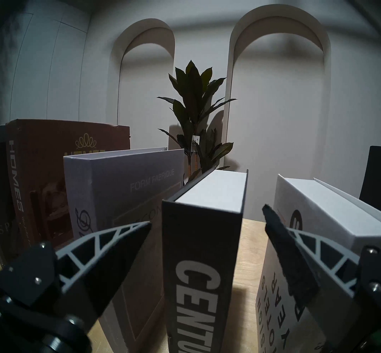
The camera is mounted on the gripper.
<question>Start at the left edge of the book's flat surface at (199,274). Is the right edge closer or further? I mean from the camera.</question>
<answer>Closer</answer>
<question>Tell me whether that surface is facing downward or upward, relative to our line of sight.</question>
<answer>Down</answer>
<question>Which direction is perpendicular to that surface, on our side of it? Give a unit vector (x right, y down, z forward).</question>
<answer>(-0.32, 0.20, -0.92)</answer>
